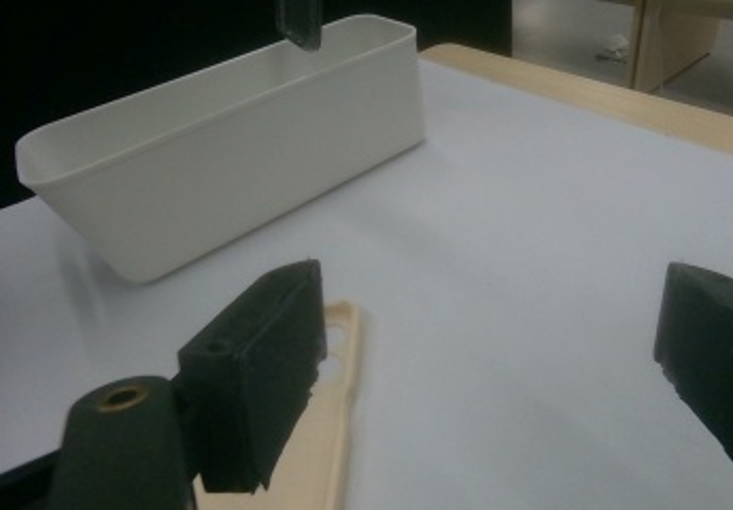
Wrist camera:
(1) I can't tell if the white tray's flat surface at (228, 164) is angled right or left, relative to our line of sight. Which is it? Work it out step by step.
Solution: Normal (right, down, forward): (0.50, 0.50, -0.70)
Result: Right
